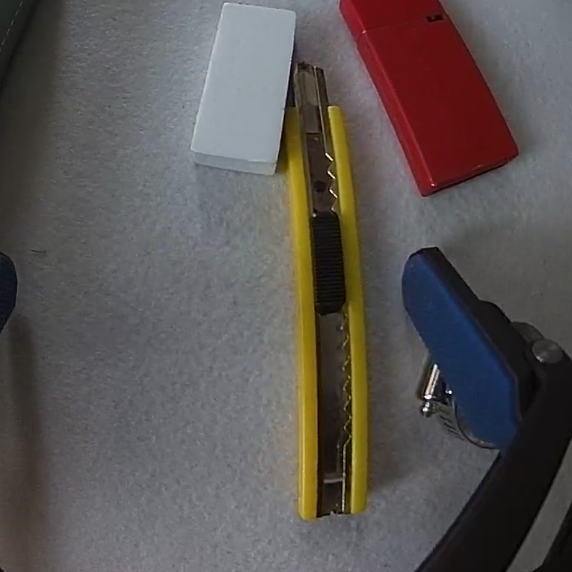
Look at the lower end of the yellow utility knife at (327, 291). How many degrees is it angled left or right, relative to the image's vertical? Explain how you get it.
Ends: lower (329, 518); upper (304, 61)
Result: Right by 3 degrees.
